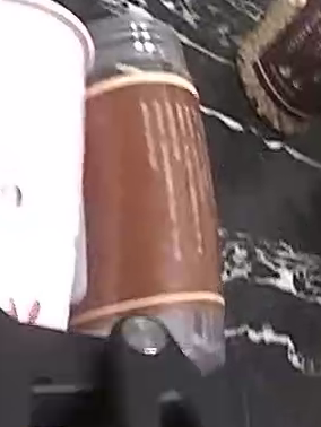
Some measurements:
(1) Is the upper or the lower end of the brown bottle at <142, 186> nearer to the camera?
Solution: lower
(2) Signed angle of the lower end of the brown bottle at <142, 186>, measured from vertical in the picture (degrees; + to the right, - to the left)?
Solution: 0
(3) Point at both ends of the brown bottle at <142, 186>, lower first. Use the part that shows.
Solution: <130, 362> and <131, 9>
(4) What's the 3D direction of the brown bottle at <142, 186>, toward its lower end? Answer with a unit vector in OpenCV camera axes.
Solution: x=0.05, y=0.91, z=-0.42
